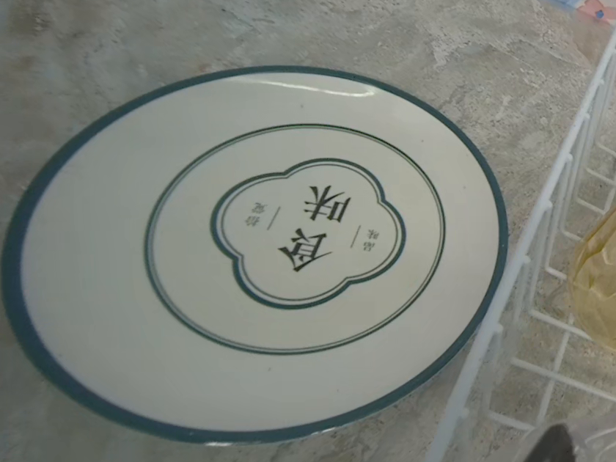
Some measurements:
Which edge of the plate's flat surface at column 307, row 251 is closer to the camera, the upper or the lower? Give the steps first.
Normal (right, down, forward): [0.00, -0.44, -0.90]
Result: Lower.
